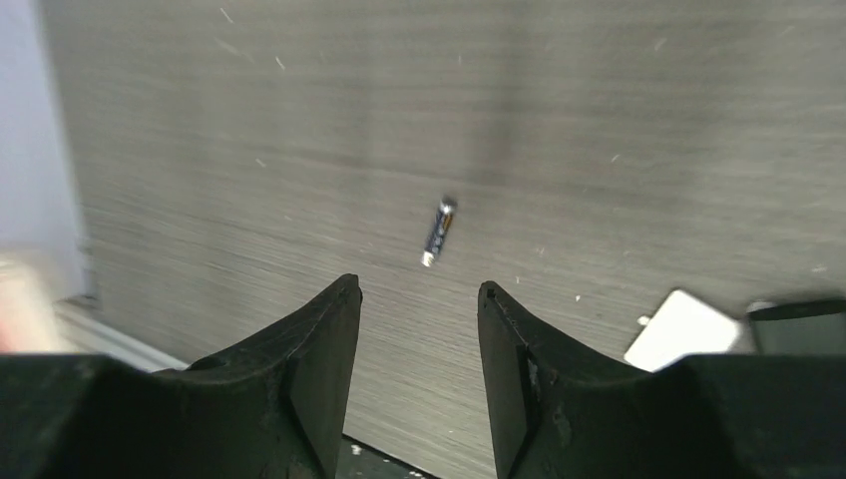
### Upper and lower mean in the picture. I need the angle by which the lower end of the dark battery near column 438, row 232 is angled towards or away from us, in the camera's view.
20° away from us

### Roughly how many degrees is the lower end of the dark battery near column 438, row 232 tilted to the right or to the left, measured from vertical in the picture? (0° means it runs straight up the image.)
19° to the left

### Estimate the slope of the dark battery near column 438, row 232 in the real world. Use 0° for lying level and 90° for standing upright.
3°

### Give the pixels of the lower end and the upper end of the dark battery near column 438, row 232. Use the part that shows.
column 426, row 266 and column 450, row 199

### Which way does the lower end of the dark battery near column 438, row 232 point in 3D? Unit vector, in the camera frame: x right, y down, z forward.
[-0.30, 0.88, 0.37]

